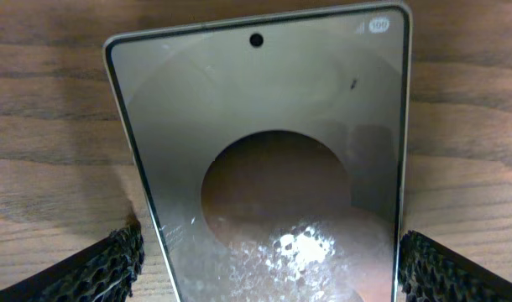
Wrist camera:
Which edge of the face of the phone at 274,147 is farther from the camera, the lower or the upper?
The lower edge
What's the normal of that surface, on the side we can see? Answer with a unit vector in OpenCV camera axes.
x=-0.01, y=0.33, z=-0.94
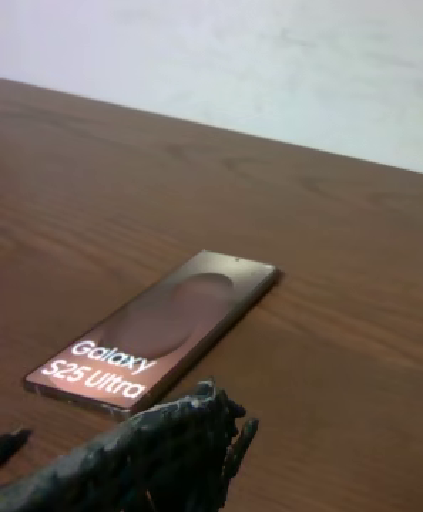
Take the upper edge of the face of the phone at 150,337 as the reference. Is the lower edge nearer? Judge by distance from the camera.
Yes
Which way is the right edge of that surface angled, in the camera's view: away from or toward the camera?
Toward the camera
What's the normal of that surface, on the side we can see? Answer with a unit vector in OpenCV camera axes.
x=-0.15, y=-0.84, z=-0.51
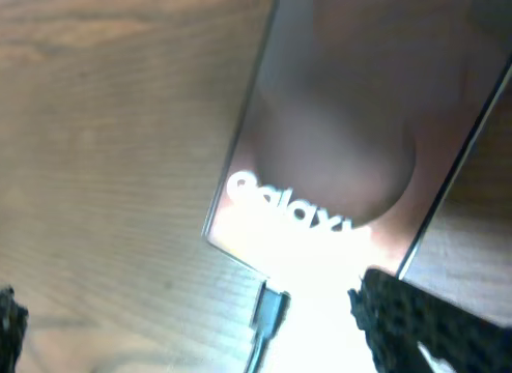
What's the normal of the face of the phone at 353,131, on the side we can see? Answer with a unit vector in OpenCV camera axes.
x=-0.34, y=0.10, z=-0.94
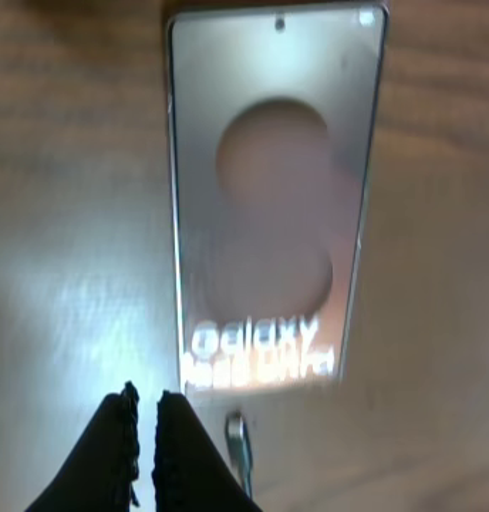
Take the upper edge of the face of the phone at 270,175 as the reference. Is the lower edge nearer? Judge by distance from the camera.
No
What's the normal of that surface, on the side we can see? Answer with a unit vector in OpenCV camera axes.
x=0.31, y=0.42, z=-0.85
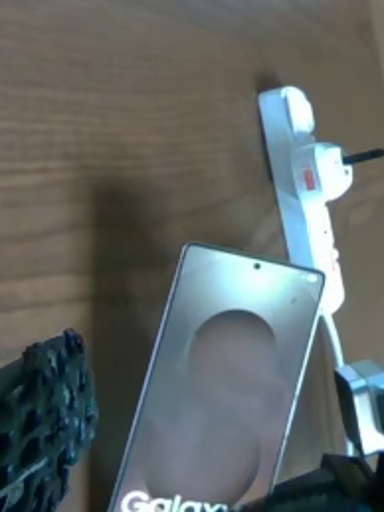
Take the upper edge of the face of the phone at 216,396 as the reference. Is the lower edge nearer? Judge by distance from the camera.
No
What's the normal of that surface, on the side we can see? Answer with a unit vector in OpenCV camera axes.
x=0.08, y=0.14, z=-0.99
